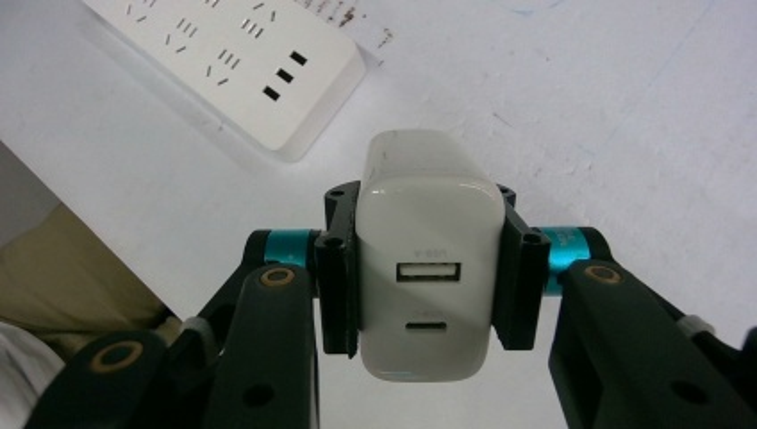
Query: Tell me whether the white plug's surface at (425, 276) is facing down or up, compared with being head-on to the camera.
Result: Down.
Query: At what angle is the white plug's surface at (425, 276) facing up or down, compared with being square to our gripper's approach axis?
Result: 1 degree down.
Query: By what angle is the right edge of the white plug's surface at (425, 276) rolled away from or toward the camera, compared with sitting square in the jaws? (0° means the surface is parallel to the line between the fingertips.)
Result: 1 degree toward.
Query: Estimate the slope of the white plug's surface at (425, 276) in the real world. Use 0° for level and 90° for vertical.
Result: 27 degrees.
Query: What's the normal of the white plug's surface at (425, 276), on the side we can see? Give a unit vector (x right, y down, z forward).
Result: (-0.01, 0.32, -0.95)
